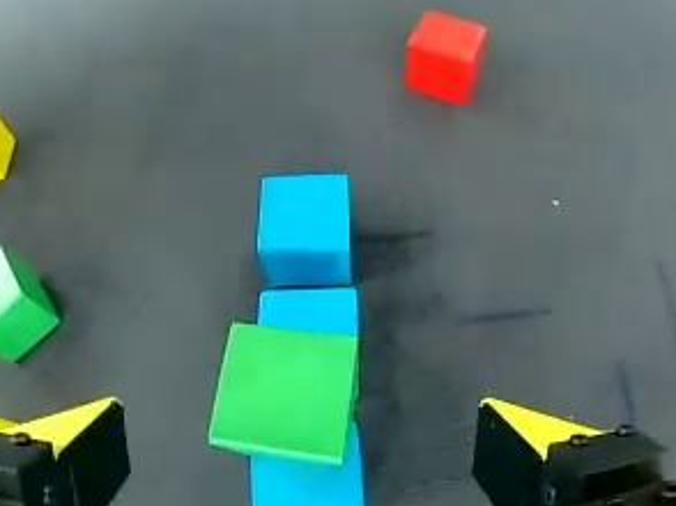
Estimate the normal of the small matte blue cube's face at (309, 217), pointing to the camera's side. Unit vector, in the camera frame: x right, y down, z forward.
[-0.04, -0.43, -0.90]
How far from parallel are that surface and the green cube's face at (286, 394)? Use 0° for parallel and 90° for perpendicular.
1 degree.
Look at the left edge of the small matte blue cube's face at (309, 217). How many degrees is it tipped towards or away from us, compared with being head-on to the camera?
6 degrees away.
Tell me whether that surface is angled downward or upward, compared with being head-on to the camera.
Up.
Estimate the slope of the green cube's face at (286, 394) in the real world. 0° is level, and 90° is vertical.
2 degrees.
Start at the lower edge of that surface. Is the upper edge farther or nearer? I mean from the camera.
Farther.
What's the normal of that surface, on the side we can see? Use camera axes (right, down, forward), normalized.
[-0.03, -0.44, -0.90]
